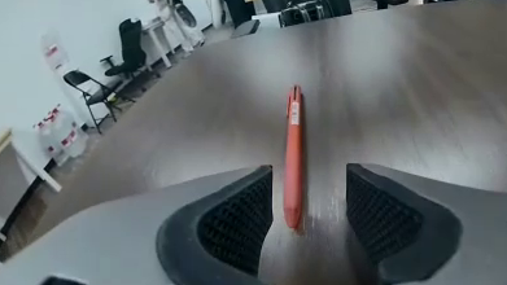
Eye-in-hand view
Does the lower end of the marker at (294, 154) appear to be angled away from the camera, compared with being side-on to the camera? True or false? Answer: False.
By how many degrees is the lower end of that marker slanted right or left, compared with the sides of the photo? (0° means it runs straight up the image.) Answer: Left by 1°.
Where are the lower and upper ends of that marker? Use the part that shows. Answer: (293, 231) and (296, 84)
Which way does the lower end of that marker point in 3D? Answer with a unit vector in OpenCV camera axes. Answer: [-0.17, 0.77, -0.62]
